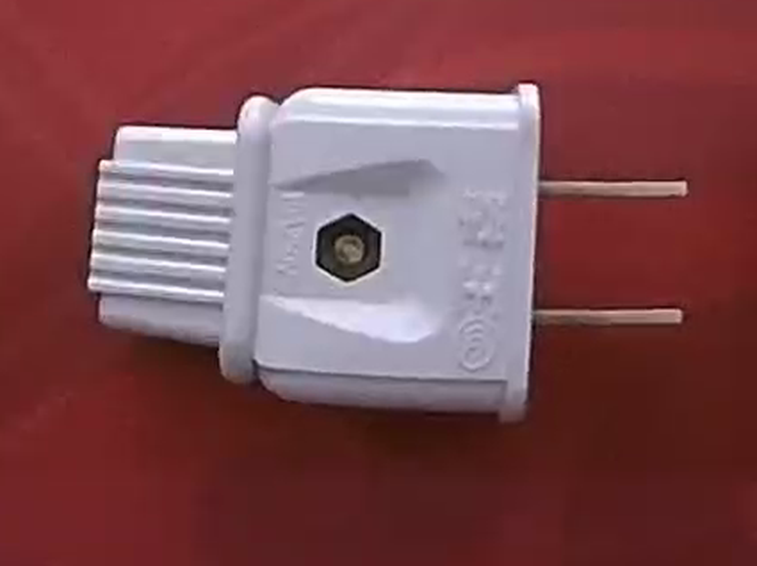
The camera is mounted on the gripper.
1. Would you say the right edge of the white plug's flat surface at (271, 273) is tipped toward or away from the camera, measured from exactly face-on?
Toward
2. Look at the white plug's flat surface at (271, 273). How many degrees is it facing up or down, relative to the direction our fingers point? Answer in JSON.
{"direction": "up", "degrees": 39}
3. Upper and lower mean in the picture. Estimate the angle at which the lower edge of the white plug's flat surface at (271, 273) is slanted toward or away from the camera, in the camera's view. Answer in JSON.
{"direction": "away", "degrees": 2}
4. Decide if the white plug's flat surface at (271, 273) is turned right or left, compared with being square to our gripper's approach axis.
Left
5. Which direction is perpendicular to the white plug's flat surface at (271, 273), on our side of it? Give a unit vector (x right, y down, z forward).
x=-0.09, y=0.04, z=-1.00
